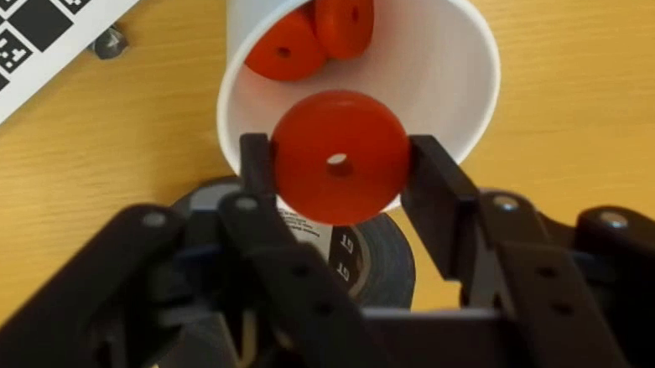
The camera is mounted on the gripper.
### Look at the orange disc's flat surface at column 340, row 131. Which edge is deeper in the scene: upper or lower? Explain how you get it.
Normal (right, down, forward): (0.20, 0.44, -0.88)
Result: The lower edge.

